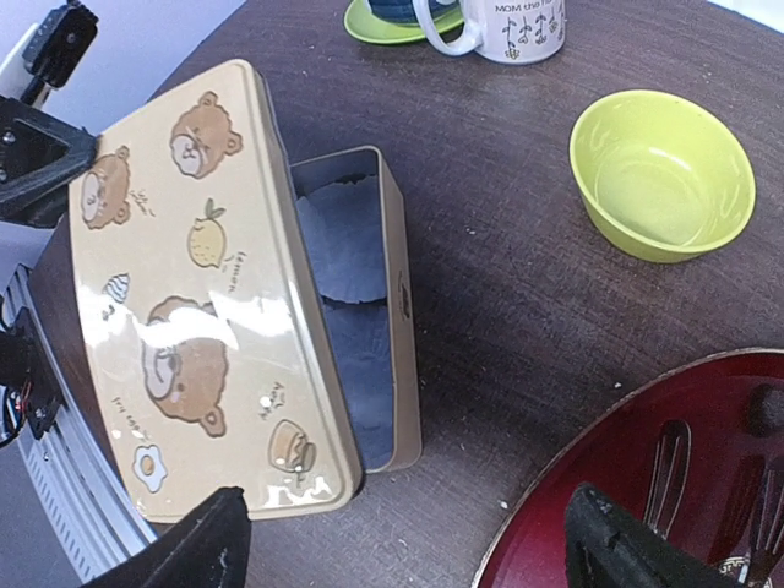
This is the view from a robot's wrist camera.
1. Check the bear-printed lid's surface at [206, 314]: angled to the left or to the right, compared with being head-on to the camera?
to the left
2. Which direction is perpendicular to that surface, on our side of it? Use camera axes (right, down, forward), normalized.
[-0.18, -0.02, -0.98]
